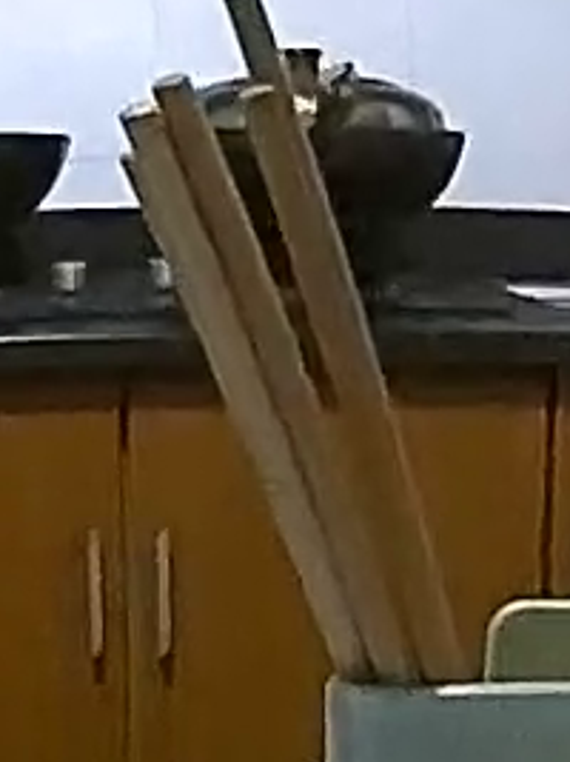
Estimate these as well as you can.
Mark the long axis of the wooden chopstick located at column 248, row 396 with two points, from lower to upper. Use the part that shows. column 359, row 684 and column 130, row 112
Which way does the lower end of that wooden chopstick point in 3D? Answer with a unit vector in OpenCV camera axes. [0.32, 0.85, 0.42]
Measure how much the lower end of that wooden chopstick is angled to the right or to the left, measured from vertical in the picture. 22 deg to the right
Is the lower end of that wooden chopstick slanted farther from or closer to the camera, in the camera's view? Farther from the camera
